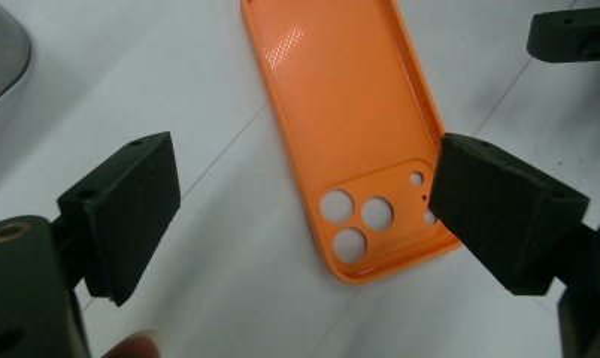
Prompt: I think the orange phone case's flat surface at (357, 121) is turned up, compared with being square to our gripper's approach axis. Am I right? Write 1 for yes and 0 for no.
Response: 1

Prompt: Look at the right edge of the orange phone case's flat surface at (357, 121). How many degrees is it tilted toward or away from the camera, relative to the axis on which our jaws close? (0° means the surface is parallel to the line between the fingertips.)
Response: 8° away.

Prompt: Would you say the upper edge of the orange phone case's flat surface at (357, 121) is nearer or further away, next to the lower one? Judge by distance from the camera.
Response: Further away.

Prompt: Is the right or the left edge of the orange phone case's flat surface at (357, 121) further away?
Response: Right.

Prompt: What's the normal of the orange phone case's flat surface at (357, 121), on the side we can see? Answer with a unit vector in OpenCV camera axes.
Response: x=0.18, y=-0.12, z=-0.98

